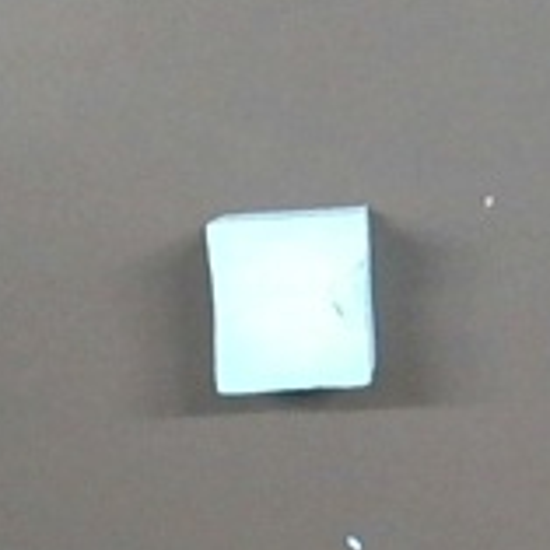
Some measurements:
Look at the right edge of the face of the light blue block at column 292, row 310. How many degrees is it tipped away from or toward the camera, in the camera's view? 2 deg toward
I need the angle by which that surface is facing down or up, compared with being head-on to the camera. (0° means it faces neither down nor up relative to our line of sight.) 4 deg down
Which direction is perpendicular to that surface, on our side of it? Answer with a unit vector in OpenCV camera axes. [-0.05, 0.05, -1.00]
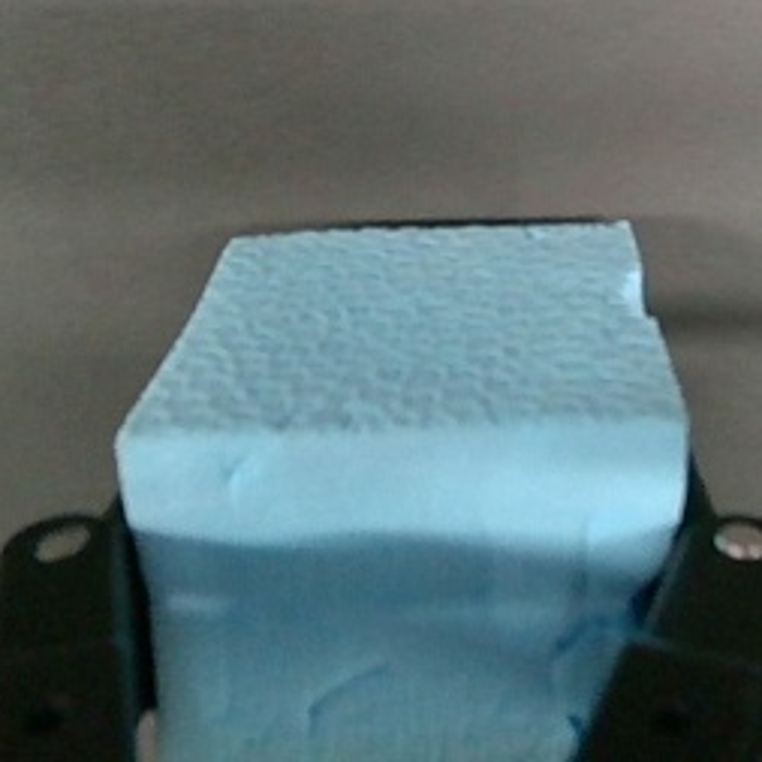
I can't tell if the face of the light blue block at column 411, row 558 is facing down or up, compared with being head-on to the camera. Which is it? down
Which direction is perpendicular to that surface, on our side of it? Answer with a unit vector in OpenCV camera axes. [-0.04, 0.40, -0.91]
